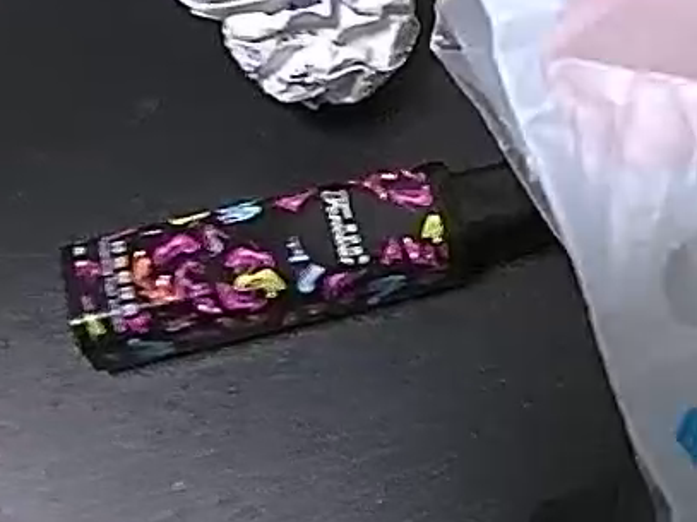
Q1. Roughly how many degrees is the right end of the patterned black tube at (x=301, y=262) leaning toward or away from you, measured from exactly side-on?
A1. 4 degrees away from me

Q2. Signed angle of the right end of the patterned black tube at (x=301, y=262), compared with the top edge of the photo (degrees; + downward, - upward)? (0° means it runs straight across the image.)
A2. -14

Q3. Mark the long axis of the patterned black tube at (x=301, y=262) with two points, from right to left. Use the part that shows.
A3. (x=539, y=203) and (x=66, y=321)

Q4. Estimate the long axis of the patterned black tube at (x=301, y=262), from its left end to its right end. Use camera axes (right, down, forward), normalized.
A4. (0.96, -0.24, 0.11)

